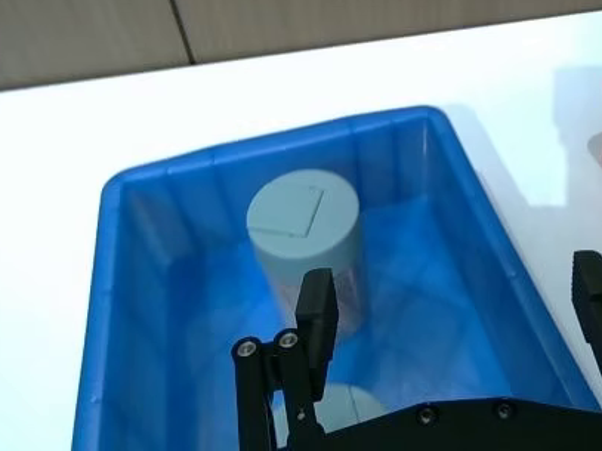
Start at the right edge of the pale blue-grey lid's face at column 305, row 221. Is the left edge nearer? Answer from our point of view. nope
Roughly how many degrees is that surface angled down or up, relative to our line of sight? up by 38 degrees
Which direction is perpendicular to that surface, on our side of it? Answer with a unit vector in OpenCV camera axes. [-0.13, -0.60, -0.79]
